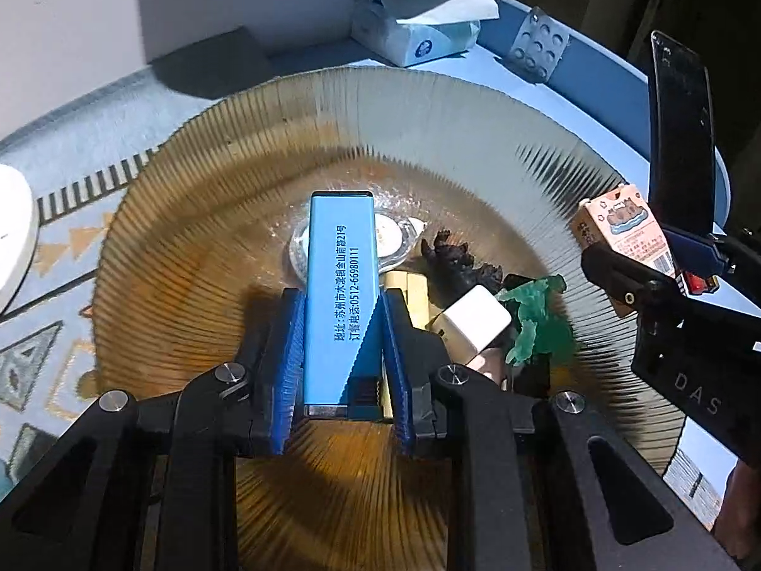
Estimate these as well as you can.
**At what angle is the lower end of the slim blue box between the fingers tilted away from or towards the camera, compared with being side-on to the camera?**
23 degrees towards

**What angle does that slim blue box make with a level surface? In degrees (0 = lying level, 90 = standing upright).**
5 degrees

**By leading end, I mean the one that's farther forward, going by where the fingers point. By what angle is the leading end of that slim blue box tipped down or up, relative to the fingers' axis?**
38 degrees up

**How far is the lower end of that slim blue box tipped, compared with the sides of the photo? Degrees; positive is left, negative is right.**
2

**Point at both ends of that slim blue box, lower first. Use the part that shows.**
<338, 418> and <345, 191>

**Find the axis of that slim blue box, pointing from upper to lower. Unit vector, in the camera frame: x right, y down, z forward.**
(0.02, 0.91, -0.41)

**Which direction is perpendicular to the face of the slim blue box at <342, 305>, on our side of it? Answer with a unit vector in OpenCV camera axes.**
(0.13, -0.41, -0.90)

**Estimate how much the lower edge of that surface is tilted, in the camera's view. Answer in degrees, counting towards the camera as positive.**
21

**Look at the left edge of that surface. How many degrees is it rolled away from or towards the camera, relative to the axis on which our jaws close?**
1 degree towards

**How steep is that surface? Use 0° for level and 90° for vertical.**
6 degrees

